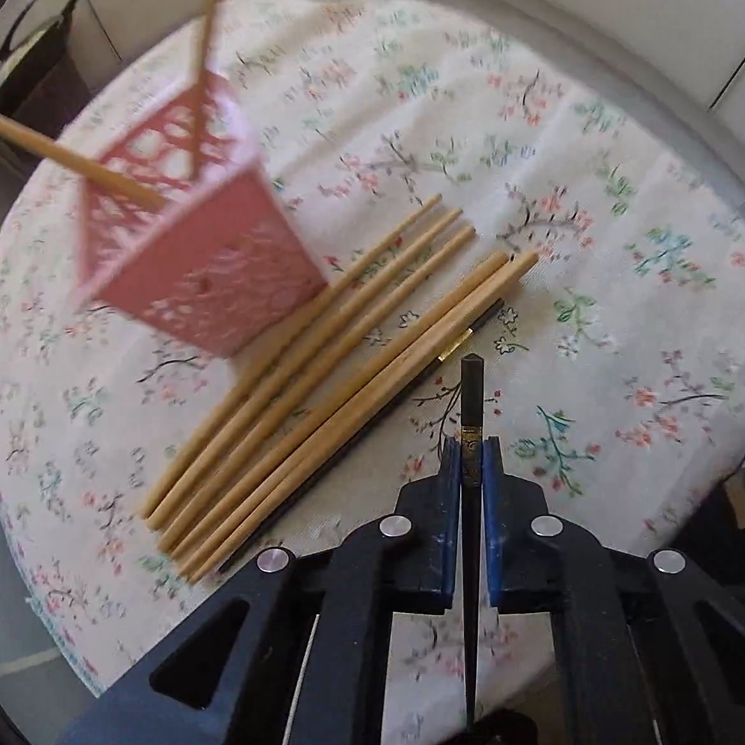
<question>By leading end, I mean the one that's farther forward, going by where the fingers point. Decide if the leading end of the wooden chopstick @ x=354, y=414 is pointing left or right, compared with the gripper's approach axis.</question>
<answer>right</answer>
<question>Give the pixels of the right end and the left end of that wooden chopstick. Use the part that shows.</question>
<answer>x=534, y=252 and x=186, y=580</answer>
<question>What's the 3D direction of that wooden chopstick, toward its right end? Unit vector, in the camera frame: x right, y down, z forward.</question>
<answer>(0.74, -0.67, 0.01)</answer>
